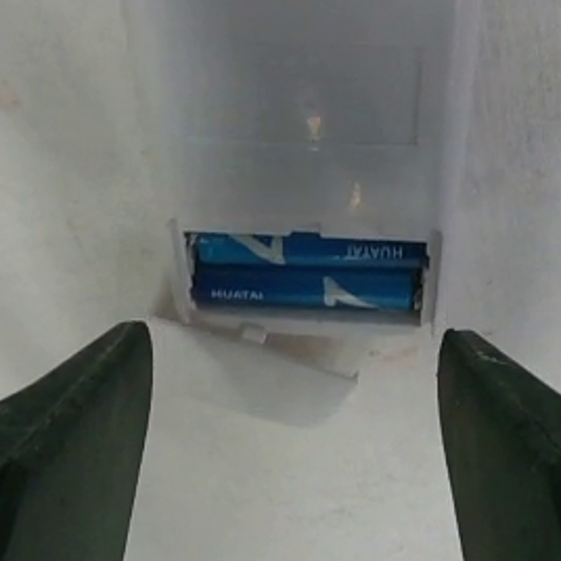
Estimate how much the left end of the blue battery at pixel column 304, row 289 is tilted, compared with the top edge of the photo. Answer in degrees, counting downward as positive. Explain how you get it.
Ends: left column 193, row 285; right column 415, row 292
Result: -2

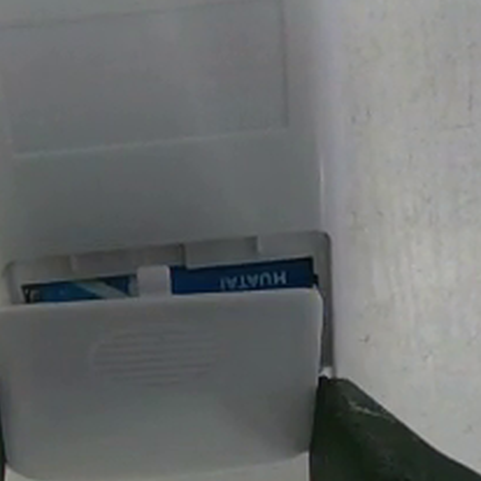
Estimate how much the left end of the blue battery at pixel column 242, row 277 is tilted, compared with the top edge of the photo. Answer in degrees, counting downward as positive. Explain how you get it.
Ends: left column 170, row 283; right column 314, row 272
Result: 4

